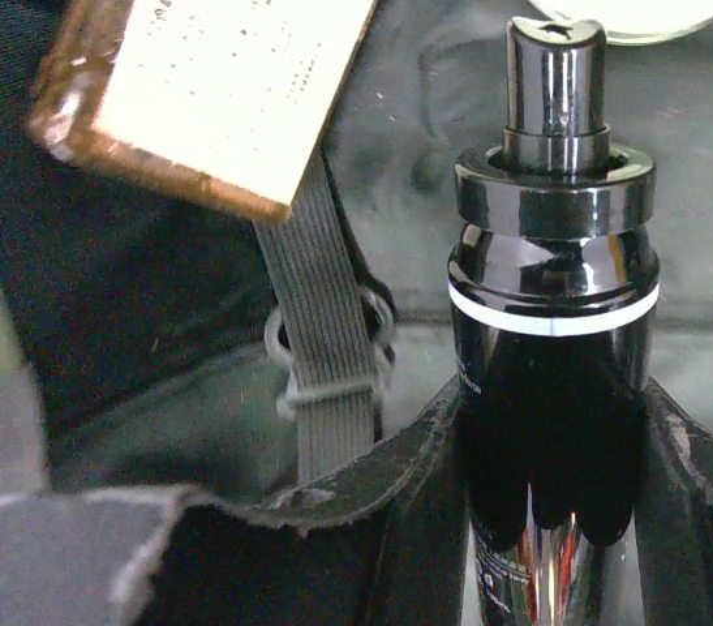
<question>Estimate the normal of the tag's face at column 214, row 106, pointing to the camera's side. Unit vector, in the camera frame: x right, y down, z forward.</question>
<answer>[0.65, 0.39, -0.65]</answer>
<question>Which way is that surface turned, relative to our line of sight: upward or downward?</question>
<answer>down</answer>
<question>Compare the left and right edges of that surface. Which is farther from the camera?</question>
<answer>right</answer>
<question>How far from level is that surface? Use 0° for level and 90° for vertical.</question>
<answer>61°</answer>
